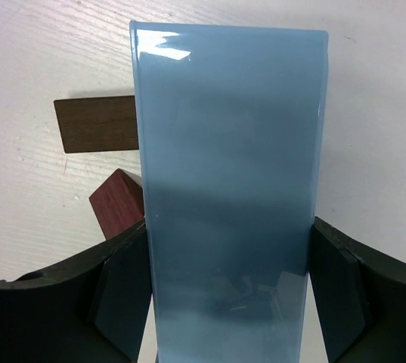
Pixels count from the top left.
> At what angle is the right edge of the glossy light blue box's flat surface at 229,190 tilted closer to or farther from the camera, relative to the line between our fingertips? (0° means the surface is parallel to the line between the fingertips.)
farther from the camera by 4°
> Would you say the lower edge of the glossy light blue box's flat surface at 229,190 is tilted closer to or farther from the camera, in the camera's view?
farther from the camera
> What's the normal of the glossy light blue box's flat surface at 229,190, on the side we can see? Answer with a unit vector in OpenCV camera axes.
(-0.04, 0.29, -0.96)
